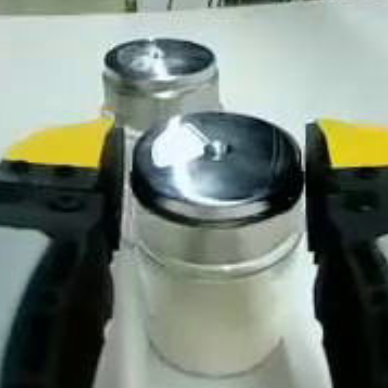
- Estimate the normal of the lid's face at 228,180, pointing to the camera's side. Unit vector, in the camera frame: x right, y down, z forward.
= (0.08, -0.63, -0.77)
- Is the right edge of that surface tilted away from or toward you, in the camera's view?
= away
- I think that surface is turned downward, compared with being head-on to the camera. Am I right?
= no
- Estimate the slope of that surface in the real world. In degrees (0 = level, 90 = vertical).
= 12 deg
